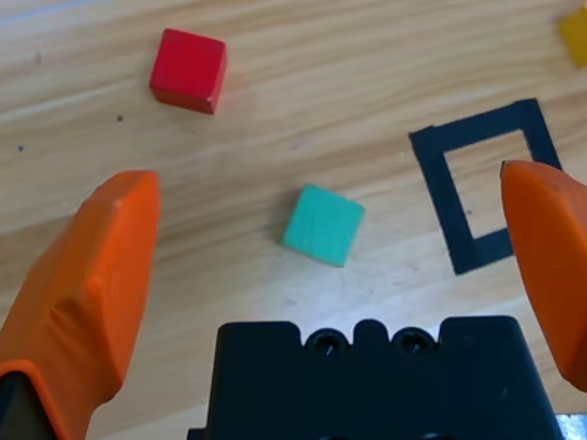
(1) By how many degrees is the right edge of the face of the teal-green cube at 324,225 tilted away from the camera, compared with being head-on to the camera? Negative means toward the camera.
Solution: 8
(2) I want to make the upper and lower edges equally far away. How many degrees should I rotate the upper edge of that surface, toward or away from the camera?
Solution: Turn it toward the camera by 4°.
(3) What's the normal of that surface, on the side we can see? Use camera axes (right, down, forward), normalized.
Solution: x=0.08, y=-0.08, z=-0.99
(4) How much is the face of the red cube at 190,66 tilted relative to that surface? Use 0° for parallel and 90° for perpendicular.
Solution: 0°.
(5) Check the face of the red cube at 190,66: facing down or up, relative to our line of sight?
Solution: Up.
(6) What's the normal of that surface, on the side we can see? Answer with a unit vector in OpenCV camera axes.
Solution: x=0.08, y=-0.07, z=-0.99
